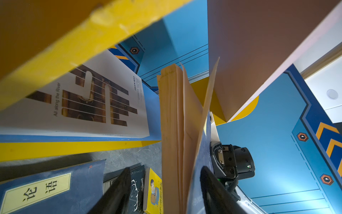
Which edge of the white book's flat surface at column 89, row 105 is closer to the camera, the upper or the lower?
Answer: Lower
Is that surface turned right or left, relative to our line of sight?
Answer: Right
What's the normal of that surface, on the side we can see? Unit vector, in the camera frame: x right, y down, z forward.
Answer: x=0.93, y=-0.28, z=-0.25
